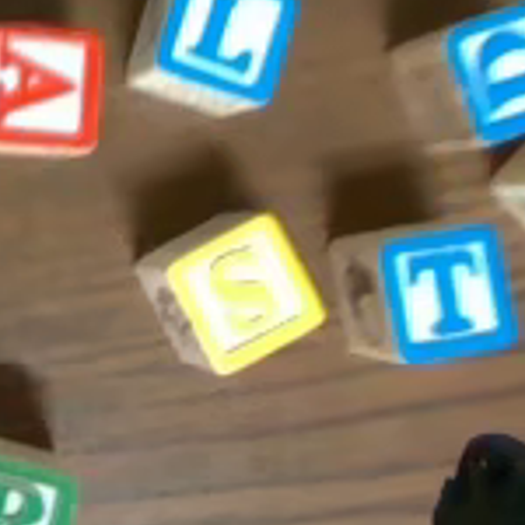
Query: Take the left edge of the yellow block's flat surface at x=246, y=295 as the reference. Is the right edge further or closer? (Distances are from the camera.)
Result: Further.
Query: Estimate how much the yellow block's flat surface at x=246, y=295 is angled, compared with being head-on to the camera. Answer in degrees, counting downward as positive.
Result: 4
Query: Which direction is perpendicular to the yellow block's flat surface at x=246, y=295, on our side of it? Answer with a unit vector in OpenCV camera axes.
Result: x=0.35, y=0.04, z=-0.94
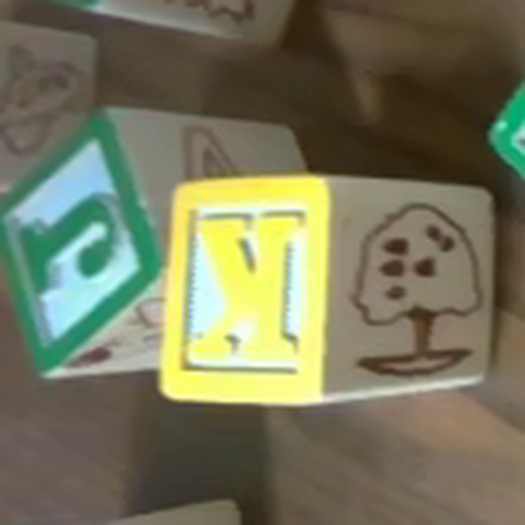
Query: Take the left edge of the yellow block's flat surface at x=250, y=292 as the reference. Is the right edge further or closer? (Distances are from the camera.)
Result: Closer.
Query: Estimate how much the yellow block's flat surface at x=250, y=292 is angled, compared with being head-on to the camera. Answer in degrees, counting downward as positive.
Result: 0
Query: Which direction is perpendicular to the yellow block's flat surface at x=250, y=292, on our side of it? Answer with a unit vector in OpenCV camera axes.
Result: x=-0.79, y=-0.02, z=-0.62
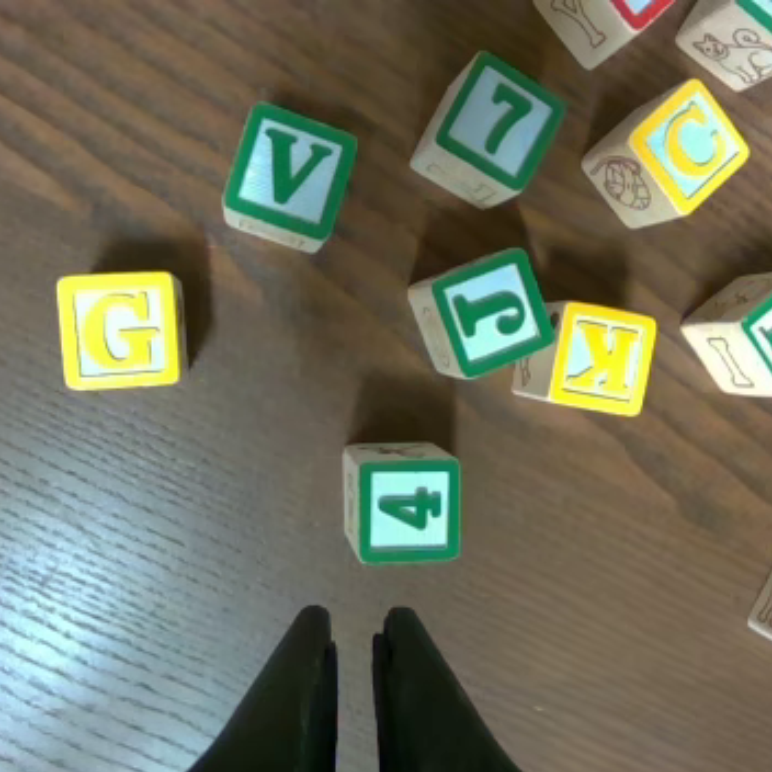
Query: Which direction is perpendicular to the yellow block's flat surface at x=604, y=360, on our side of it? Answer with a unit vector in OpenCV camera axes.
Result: x=0.20, y=0.09, z=-0.98
